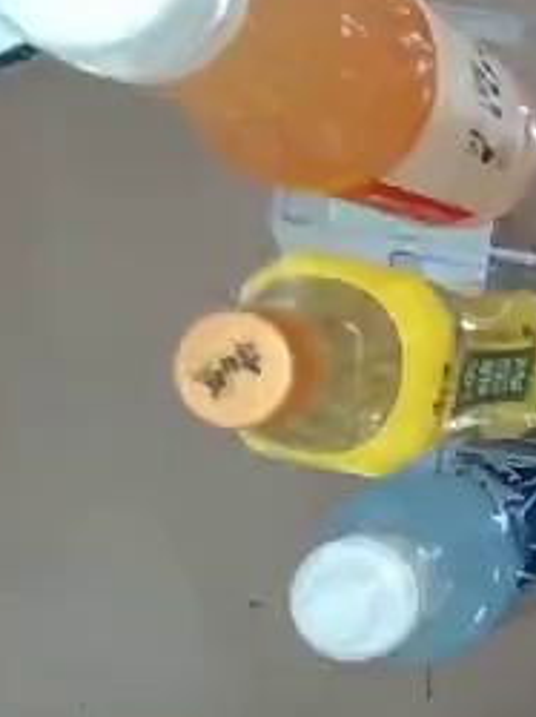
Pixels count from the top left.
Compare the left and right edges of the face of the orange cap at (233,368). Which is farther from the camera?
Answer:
the left edge
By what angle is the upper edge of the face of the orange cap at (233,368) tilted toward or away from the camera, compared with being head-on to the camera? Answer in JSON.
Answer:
{"direction": "none", "degrees": 0}
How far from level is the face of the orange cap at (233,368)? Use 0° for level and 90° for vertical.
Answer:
2°
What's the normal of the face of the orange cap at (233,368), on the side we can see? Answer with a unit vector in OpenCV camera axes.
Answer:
[-0.42, -0.01, -0.91]
